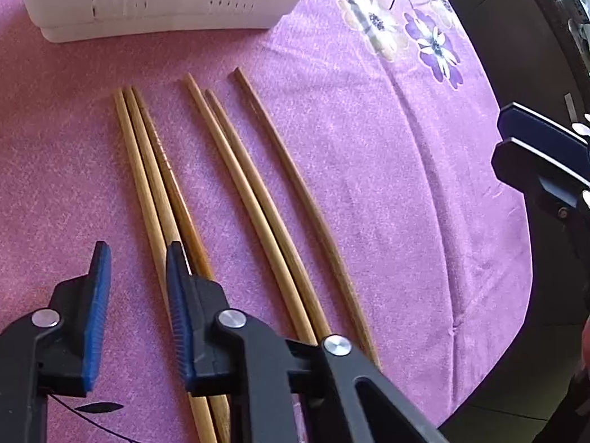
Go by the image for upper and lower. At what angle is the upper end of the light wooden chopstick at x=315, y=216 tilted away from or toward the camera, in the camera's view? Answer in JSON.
{"direction": "toward", "degrees": 12}

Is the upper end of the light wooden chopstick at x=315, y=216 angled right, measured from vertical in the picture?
no

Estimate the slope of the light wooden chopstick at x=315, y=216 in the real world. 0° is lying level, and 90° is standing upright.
0°

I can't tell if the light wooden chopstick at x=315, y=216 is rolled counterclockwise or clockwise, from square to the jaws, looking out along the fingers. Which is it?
counterclockwise

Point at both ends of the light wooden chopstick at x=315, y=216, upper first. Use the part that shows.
x=234, y=70 and x=373, y=369

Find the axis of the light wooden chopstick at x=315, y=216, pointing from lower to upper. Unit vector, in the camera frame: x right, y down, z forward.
[-0.45, -0.88, -0.15]

